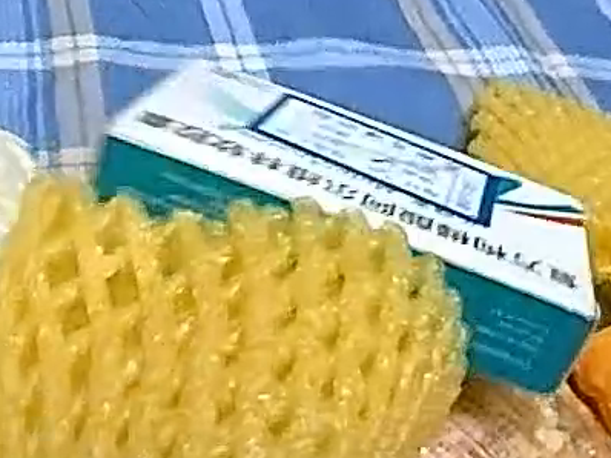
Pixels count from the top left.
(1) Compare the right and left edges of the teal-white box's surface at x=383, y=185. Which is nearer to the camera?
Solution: Left.
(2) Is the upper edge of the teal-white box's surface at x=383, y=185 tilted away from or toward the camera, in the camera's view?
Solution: Away.
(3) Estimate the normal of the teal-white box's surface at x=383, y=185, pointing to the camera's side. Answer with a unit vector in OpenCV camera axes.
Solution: (0.32, -0.77, -0.55)
